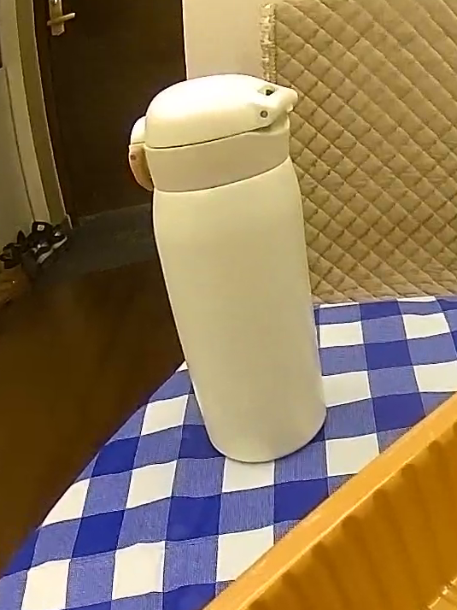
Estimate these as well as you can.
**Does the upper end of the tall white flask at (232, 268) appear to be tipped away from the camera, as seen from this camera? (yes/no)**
no

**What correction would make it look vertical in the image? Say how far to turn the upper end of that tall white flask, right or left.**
turn it 10 deg right

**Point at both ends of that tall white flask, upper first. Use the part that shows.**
(209, 75) and (274, 461)

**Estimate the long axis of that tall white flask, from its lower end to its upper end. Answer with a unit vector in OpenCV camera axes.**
(-0.20, -0.86, -0.46)

